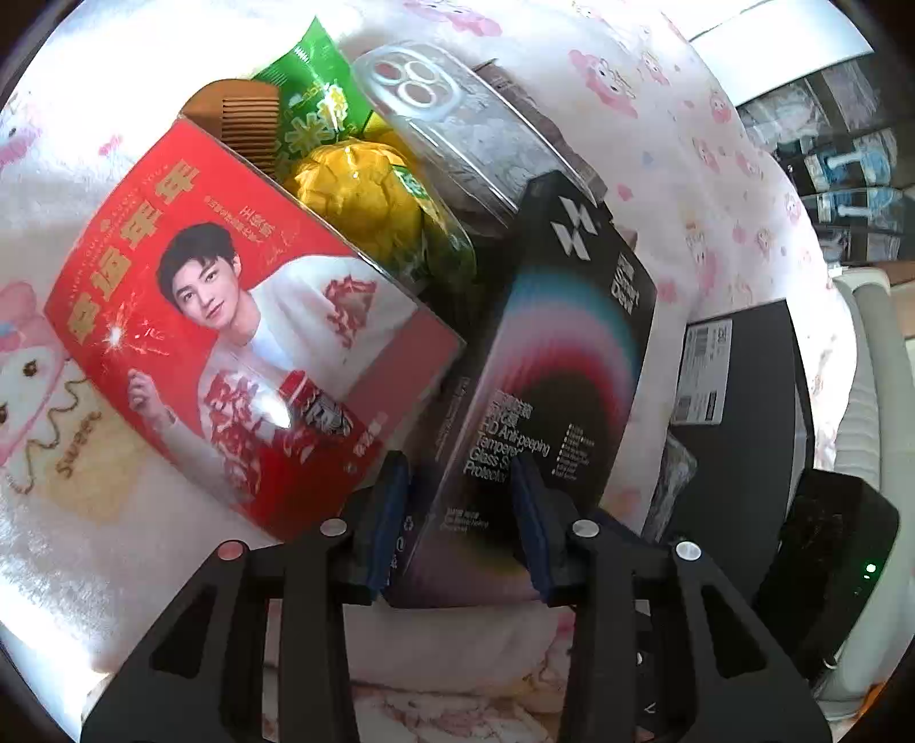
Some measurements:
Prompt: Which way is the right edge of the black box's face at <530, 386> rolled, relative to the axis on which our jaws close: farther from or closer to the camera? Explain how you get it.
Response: Normal (right, down, forward): x=0.50, y=0.06, z=-0.86
Line between the fingertips: x=1.00, y=0.01, z=0.02
Result: farther

